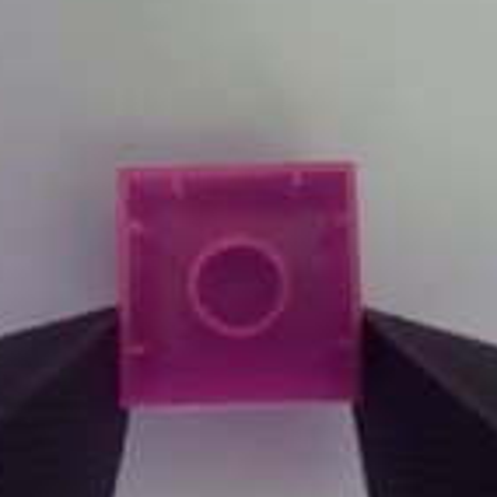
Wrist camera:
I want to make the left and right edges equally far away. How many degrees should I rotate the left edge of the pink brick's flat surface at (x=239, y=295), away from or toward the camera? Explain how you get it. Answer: Normal (right, down, forward): [-0.03, -0.02, -1.00]
Result: Turn it 2 deg toward the camera.
